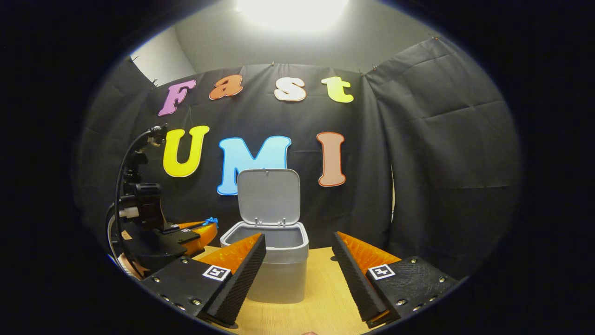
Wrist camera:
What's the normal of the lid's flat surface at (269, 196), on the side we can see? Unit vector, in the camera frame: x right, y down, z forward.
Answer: (0.08, 0.02, -1.00)
